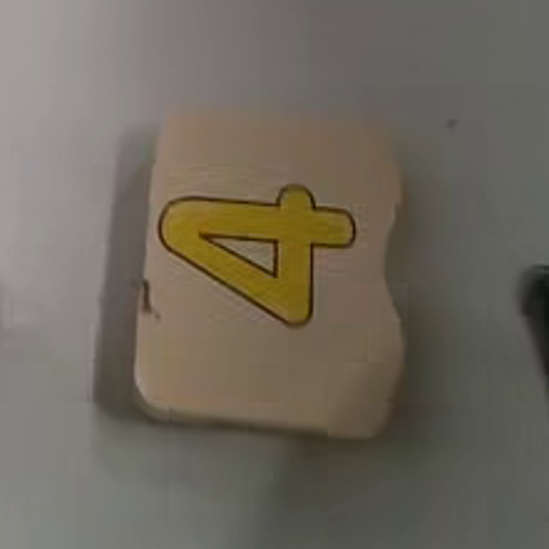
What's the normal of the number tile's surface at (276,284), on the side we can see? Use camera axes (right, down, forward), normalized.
[0.14, -0.37, -0.92]
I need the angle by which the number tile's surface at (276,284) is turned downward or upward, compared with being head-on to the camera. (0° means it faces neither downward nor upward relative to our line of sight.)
21° upward.
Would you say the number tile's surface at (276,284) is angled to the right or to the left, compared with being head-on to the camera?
To the right.
